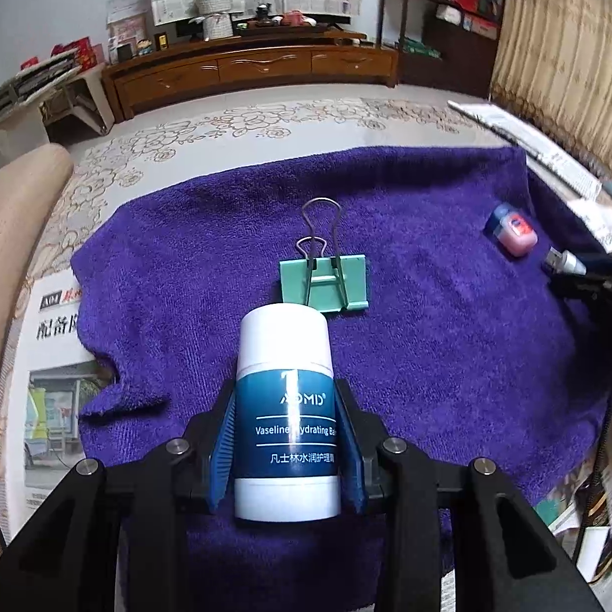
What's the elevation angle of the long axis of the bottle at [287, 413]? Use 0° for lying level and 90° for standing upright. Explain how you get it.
Ends: lower [289, 521]; upper [285, 303]
Axis, upper to lower (right, down, forward): (0.05, 0.84, -0.54)
Up: (0.01, -0.56, -0.83)
Result: 1 degree
